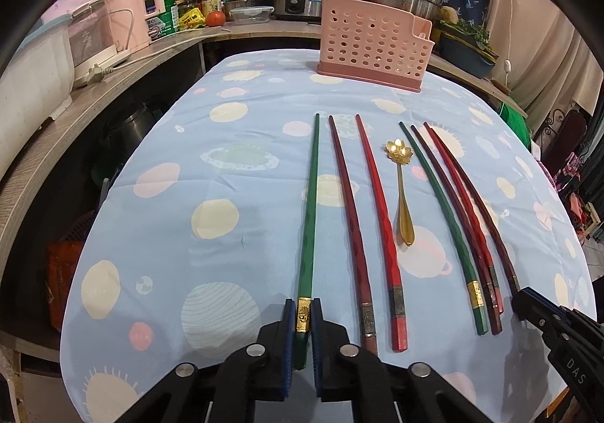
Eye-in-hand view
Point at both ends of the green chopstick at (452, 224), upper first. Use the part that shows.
(400, 122) and (483, 334)
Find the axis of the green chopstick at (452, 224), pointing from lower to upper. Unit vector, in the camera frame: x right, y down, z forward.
x=-0.03, y=-0.79, z=0.61
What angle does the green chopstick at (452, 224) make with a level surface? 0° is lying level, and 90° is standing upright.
1°
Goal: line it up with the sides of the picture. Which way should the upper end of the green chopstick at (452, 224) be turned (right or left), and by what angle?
Turn it 21° right
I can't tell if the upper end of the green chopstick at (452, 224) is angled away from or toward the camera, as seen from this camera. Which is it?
Away
